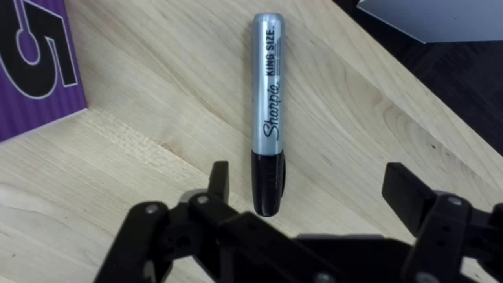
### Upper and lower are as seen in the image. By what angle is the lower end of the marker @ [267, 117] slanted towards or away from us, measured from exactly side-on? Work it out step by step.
Ends: lower [267, 216]; upper [268, 13]
Axis, upper to lower (right, down, forward): (0.01, 0.96, 0.29)
Result: Away from us by 14 degrees

